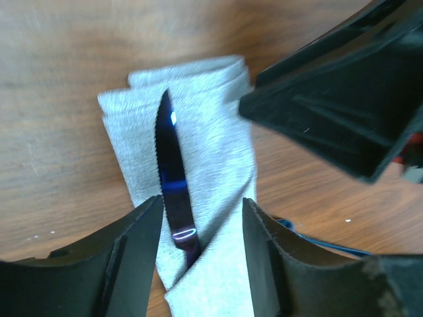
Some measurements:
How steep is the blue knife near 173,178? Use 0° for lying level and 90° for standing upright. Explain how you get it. Ends: upper 158,91; lower 189,267
Axis, lower to upper (right, down, forward): [-0.08, -0.90, -0.42]
Up: [0.33, 0.36, -0.87]
Result: 1°
